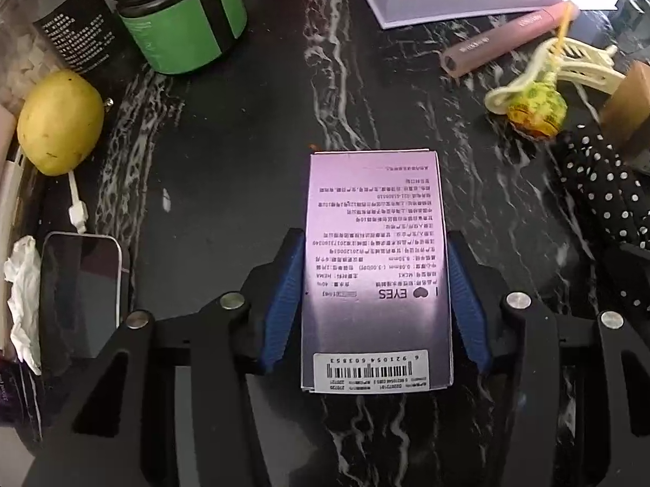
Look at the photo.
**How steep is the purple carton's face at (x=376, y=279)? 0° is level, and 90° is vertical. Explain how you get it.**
Normal (right, down, forward): [-0.12, -0.19, -0.97]
Up: [-0.12, -0.23, -0.97]
Result: 2°.

